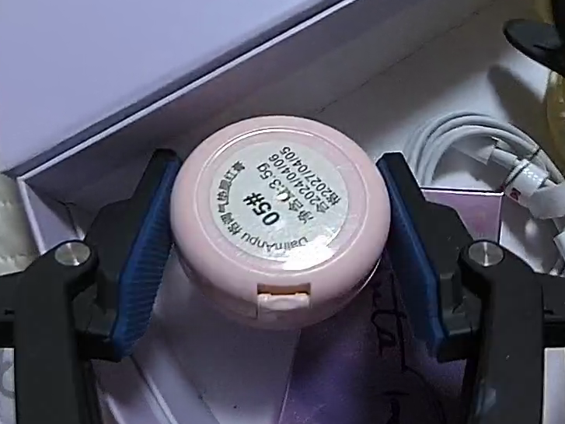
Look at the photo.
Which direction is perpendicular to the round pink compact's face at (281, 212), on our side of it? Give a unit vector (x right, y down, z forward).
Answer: (0.04, -0.47, -0.88)
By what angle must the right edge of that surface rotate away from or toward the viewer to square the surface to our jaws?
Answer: turn it toward the viewer by 1°
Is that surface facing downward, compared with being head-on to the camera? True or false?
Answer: false
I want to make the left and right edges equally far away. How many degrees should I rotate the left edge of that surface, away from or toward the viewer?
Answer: turn it away from the viewer by 3°
